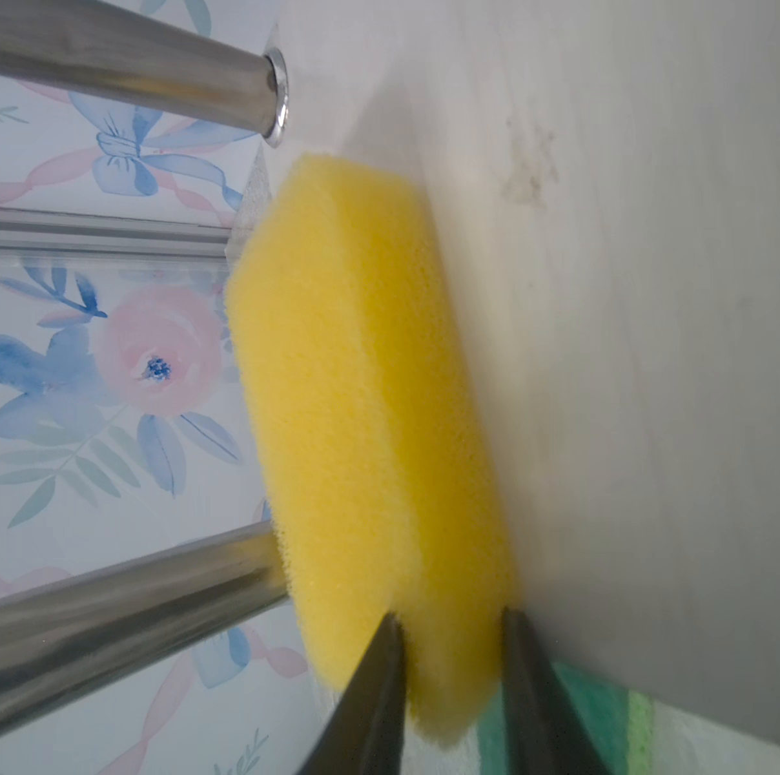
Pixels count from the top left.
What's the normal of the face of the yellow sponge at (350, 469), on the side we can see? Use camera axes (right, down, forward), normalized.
(-0.79, 0.13, -0.60)

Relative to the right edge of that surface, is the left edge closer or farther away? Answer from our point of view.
Farther away

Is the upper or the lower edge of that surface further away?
Lower

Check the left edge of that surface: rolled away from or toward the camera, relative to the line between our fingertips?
Away

